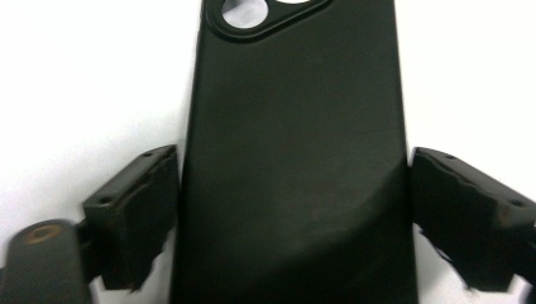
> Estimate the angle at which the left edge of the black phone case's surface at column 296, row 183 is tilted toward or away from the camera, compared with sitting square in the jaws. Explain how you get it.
Normal (right, down, forward): (-0.01, -0.18, -0.98)
Line between the fingertips: (1.00, 0.00, 0.00)
Result: 1 degree away.
